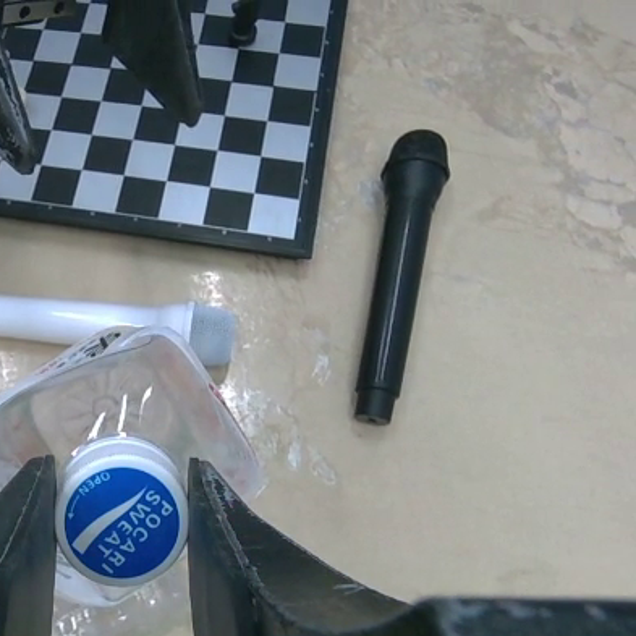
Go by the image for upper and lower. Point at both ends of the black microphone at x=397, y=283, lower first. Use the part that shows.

x=371, y=423 and x=426, y=130

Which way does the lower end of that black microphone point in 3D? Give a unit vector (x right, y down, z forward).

x=-0.18, y=0.91, z=-0.38

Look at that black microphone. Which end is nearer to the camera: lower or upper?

lower

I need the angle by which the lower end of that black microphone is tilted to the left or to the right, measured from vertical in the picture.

11° left

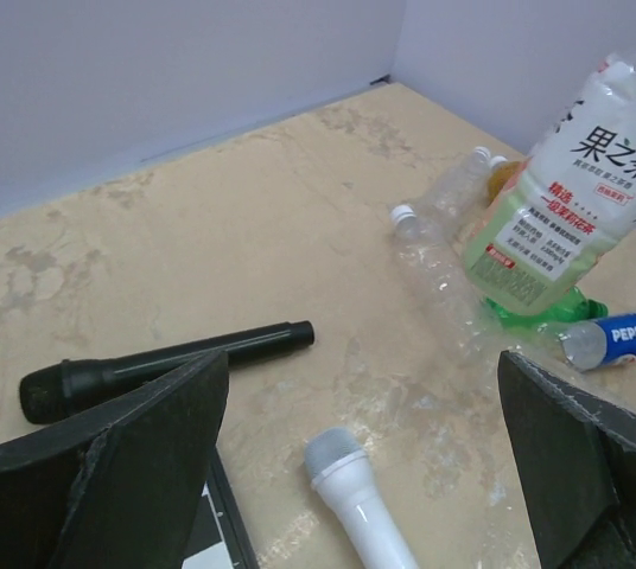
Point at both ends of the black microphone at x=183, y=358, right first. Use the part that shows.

x=313, y=328 and x=19, y=397

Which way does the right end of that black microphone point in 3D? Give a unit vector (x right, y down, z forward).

x=0.91, y=-0.17, z=0.39

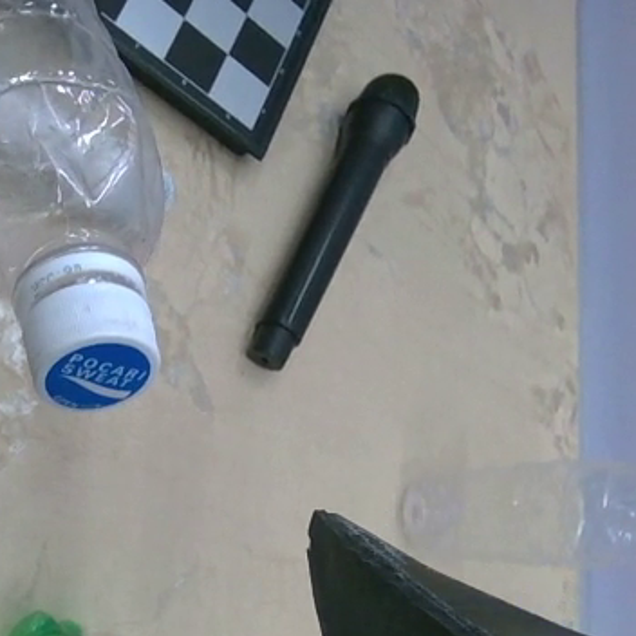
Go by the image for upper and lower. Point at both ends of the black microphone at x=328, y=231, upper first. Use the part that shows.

x=401, y=75 and x=264, y=367

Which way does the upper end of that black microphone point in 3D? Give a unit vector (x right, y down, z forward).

x=0.35, y=-0.81, z=0.47

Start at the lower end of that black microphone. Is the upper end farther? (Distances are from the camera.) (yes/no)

yes

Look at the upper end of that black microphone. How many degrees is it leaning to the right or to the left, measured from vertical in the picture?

25° right

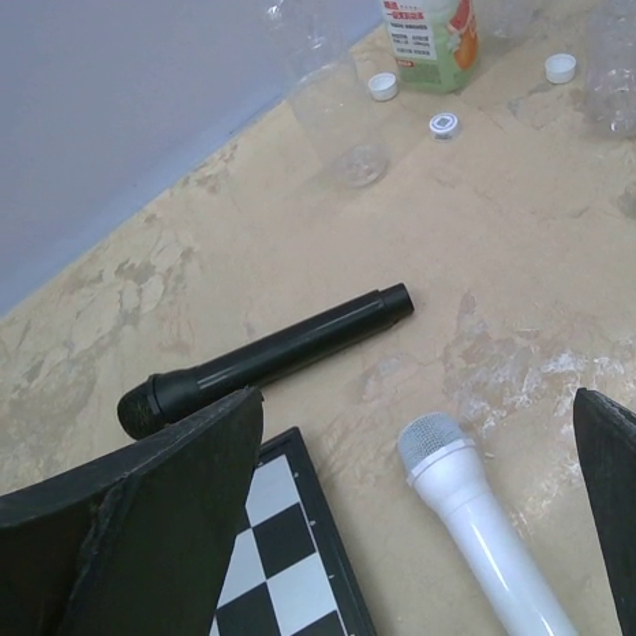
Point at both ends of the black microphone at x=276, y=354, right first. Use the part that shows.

x=410, y=299 and x=119, y=419

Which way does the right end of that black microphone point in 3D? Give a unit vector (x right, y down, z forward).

x=0.92, y=-0.38, z=-0.08

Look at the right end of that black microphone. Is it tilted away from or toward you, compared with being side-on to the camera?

toward

